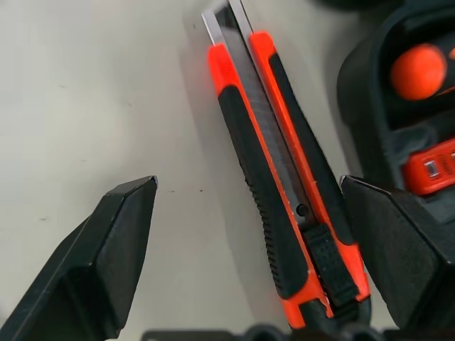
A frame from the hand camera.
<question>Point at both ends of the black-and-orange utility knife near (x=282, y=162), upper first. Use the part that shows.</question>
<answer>(x=220, y=4) and (x=346, y=327)</answer>
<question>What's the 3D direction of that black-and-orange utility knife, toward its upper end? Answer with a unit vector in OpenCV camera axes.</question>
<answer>(-0.35, -0.93, 0.06)</answer>
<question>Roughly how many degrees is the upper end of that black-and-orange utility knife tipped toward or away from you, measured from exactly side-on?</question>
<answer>Away from me by 2°</answer>
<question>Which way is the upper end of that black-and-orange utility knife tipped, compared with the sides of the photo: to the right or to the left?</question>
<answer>To the left</answer>
